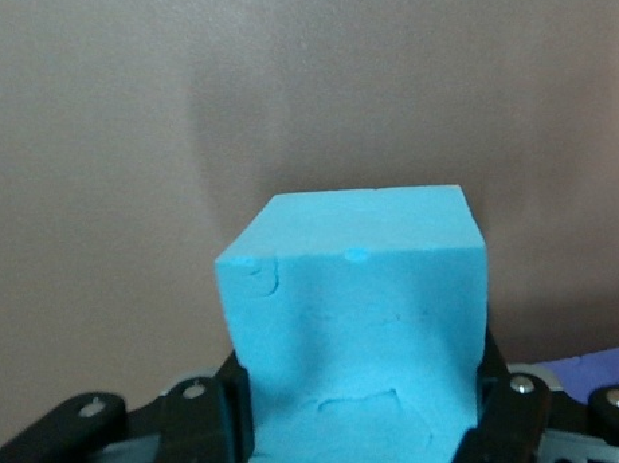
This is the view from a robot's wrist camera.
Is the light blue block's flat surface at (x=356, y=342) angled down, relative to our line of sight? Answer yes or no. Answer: Yes.
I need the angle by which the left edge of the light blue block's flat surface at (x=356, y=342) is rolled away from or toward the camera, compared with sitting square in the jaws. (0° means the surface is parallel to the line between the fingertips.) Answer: 2 degrees toward the camera.
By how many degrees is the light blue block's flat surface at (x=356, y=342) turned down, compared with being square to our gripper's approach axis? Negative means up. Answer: 4
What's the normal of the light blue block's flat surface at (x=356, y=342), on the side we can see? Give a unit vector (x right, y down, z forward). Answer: x=-0.12, y=0.34, z=-0.93
